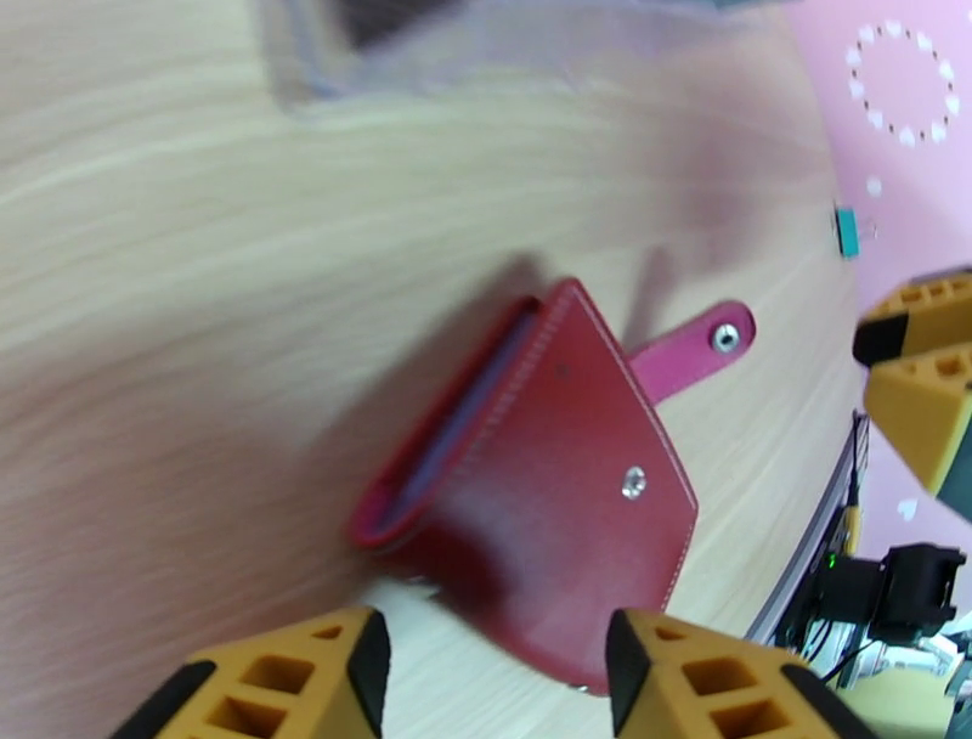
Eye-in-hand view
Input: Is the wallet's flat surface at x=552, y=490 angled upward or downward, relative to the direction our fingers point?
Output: Up
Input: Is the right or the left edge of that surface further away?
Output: Right
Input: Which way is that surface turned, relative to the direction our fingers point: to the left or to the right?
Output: Right
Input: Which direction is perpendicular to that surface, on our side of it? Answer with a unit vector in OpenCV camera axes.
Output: [0.61, 0.03, -0.79]
